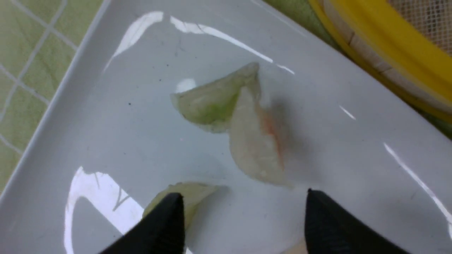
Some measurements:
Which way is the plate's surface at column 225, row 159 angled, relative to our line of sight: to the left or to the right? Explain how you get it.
Normal (right, down, forward): x=-0.29, y=0.14, z=-0.95
Result: To the left.

